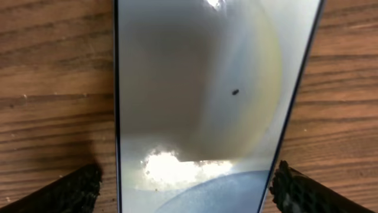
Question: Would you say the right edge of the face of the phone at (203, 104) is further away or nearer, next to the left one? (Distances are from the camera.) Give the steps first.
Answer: Normal (right, down, forward): x=0.07, y=0.32, z=-0.94
Result: Further away.

